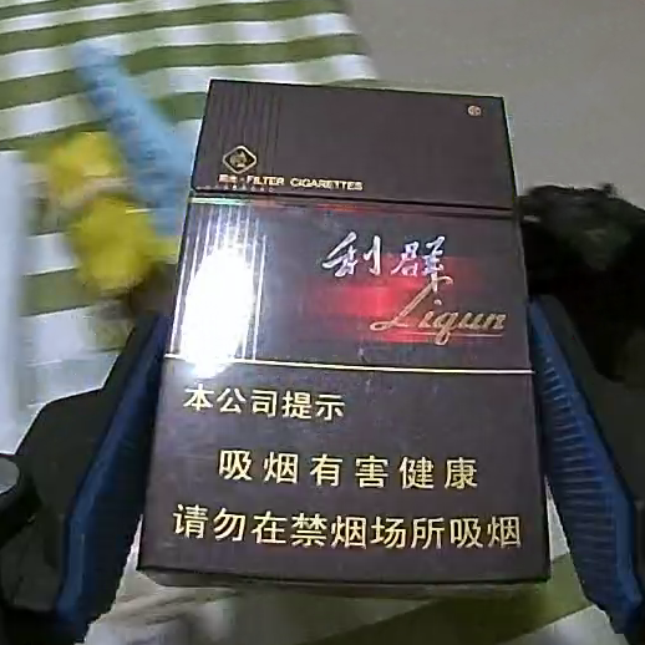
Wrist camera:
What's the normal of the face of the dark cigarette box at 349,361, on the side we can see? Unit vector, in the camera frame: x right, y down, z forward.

x=0.04, y=-0.41, z=-0.91

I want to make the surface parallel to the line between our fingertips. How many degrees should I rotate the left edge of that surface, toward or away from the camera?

Turn it away from the camera by 3°.

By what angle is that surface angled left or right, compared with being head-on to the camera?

Right by 4°.

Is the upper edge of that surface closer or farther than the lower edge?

Farther.

